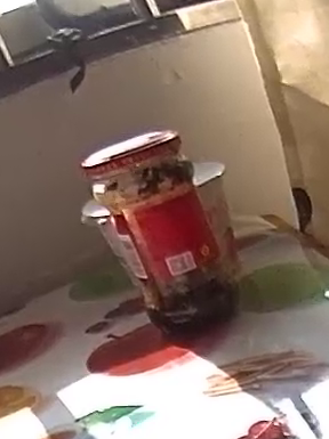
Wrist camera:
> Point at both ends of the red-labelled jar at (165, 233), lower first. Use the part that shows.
(207, 327) and (121, 141)
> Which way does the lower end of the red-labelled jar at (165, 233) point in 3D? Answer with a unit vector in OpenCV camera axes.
[0.37, 0.90, 0.22]
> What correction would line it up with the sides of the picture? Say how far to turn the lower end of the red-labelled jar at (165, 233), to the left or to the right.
Turn it left by 25°
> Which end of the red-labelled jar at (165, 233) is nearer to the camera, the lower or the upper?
Upper
